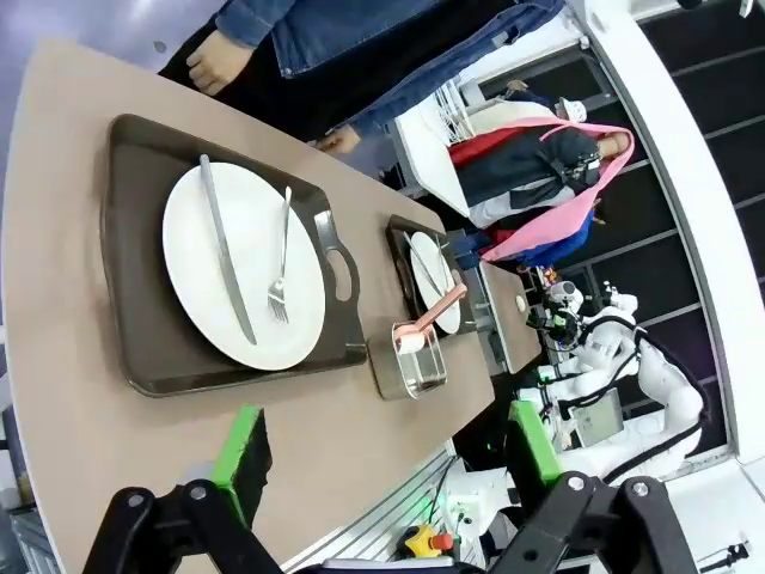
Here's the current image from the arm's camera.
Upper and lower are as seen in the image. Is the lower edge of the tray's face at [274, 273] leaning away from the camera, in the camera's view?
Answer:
Nope
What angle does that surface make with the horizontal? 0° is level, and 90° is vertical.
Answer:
4 degrees
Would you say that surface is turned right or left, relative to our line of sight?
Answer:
Right
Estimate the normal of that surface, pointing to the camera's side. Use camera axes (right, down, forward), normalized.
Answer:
(0.81, -0.30, -0.50)
